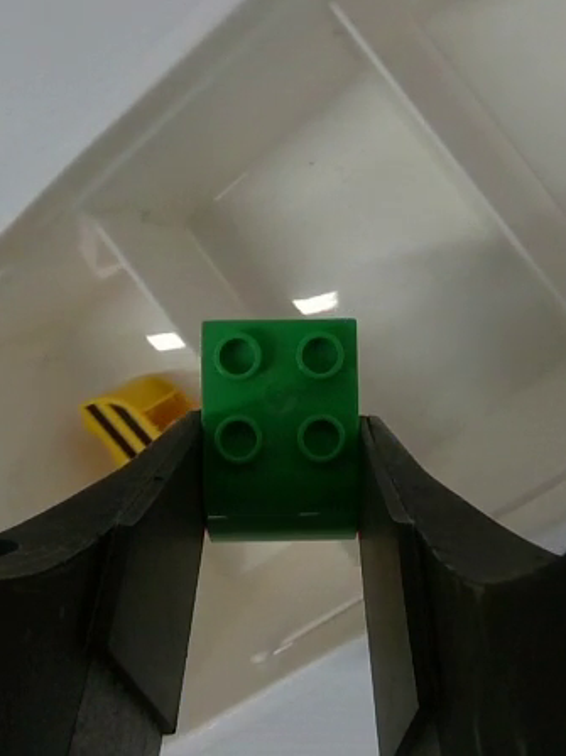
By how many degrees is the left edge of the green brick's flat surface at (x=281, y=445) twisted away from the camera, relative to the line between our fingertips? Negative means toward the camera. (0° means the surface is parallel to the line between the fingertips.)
0

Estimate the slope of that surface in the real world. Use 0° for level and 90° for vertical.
16°.

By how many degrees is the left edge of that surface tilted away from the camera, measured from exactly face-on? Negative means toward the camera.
3

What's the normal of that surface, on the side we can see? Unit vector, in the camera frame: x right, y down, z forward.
[-0.05, -0.01, -1.00]

